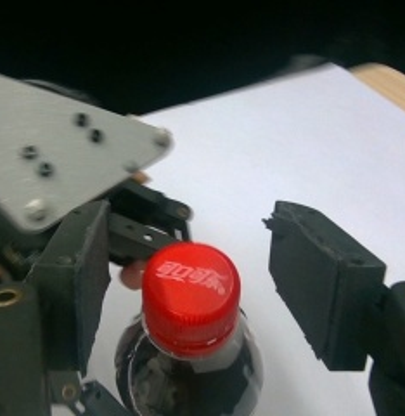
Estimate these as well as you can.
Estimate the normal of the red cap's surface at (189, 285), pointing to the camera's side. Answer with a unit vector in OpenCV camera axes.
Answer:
(0.07, -0.64, -0.76)
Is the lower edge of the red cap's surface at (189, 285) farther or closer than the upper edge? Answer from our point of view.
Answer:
closer
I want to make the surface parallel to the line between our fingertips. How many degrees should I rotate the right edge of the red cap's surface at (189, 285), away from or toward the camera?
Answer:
turn it away from the camera by 2 degrees
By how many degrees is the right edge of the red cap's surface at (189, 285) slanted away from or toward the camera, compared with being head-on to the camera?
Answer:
away by 3 degrees
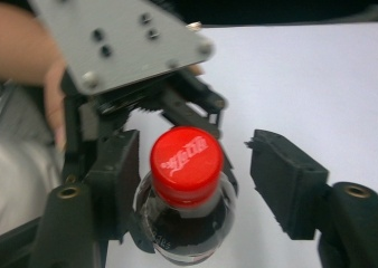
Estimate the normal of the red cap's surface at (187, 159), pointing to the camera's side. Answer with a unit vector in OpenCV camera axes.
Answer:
(0.02, -0.55, -0.83)
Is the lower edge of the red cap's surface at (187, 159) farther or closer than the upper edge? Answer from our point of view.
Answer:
closer
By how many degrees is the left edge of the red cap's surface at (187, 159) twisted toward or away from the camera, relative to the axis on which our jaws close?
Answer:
away by 2 degrees
